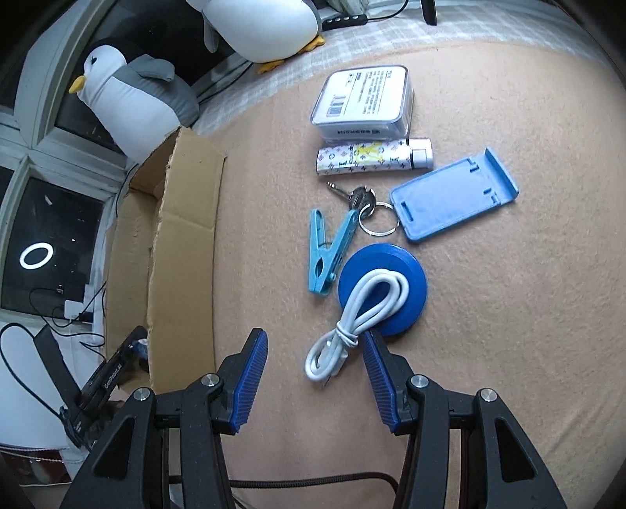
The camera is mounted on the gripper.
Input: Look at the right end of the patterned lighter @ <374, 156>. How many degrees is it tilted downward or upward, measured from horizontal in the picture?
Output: up by 4 degrees
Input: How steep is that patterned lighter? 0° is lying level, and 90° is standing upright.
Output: 0 degrees
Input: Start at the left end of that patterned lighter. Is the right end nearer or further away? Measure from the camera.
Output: nearer
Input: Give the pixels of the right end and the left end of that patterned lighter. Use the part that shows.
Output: <432, 154> and <315, 163>
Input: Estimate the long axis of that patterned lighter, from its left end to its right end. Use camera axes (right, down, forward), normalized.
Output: [0.87, 0.04, -0.49]
